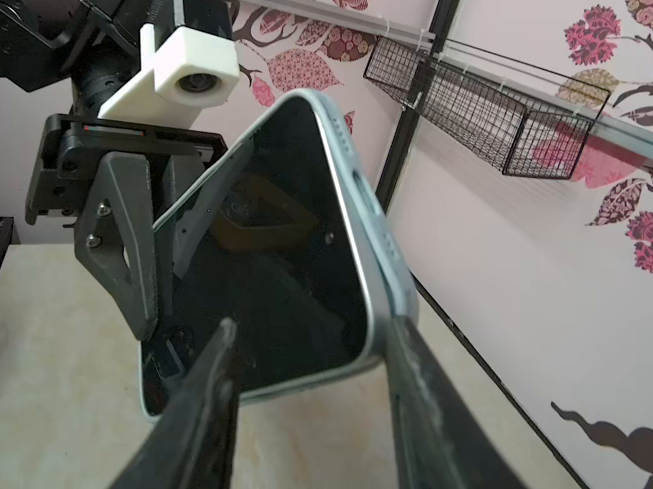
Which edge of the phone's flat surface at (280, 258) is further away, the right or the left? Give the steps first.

Normal (right, down, forward): x=-0.76, y=0.02, z=-0.65
Result: the left edge

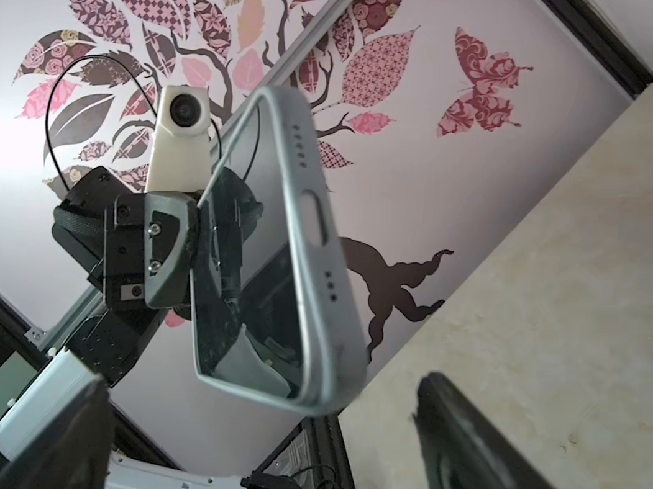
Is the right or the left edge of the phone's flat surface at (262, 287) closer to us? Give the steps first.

Normal (right, down, forward): x=-0.89, y=0.07, z=-0.45
Result: the right edge

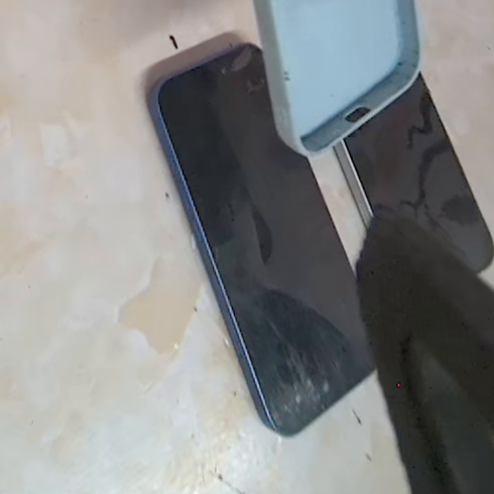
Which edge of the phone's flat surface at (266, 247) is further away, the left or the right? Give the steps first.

Normal (right, down, forward): x=0.59, y=0.04, z=-0.81
Result: the right edge

